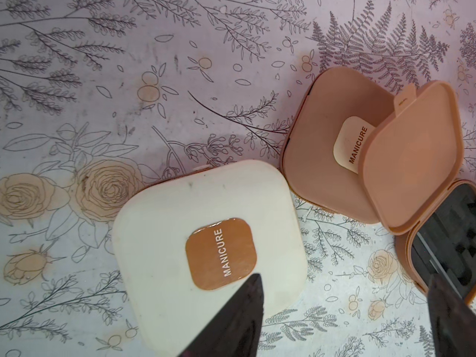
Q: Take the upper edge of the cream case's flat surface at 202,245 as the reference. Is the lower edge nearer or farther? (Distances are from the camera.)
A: Farther
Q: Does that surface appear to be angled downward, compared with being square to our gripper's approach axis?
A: No
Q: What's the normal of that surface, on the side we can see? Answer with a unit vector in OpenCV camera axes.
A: (-0.04, 0.13, -0.99)
